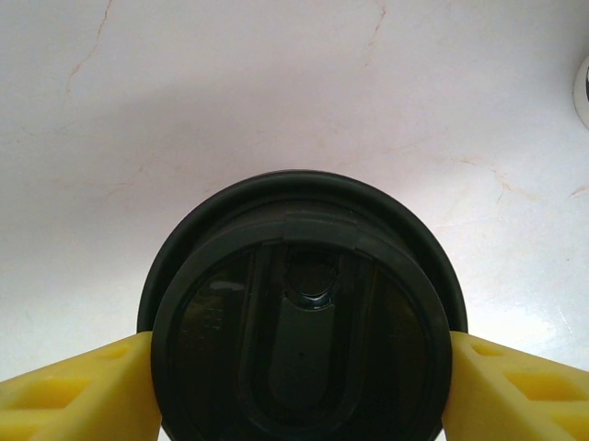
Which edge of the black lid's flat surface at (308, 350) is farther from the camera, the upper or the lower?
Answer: Lower
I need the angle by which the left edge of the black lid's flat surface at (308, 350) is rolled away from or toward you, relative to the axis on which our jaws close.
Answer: 0°
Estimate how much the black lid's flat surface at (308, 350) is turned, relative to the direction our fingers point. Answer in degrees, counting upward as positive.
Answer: 21
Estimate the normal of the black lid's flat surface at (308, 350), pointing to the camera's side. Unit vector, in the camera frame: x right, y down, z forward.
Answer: [-0.01, 0.08, -1.00]
